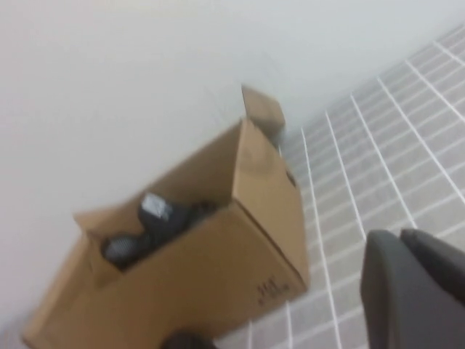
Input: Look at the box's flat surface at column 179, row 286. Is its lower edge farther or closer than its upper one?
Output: Farther
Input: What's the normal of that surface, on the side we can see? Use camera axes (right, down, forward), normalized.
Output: (-0.06, 0.47, -0.88)
